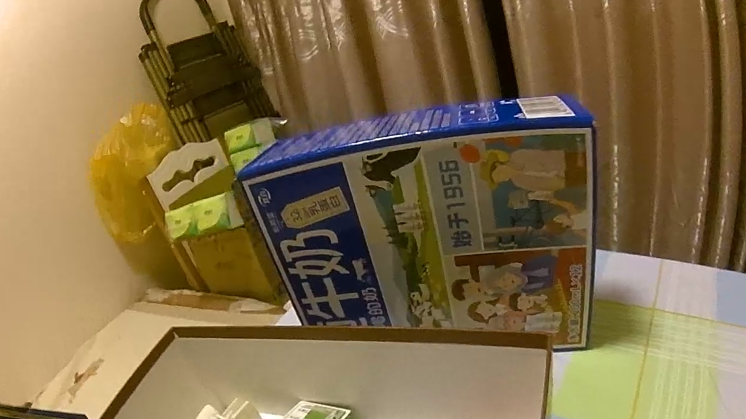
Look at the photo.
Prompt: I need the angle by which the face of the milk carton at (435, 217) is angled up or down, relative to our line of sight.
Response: Down by 26 deg

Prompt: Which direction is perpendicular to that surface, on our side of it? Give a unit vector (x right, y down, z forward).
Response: (-0.19, 0.42, -0.88)

